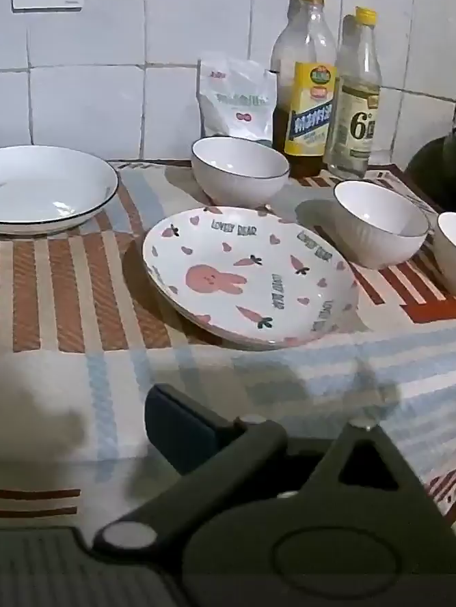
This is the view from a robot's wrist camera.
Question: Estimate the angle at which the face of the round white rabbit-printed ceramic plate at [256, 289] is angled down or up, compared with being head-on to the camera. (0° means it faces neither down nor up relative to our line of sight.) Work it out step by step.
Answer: Normal (right, down, forward): [0.19, -0.78, -0.60]
Result: up by 55 degrees

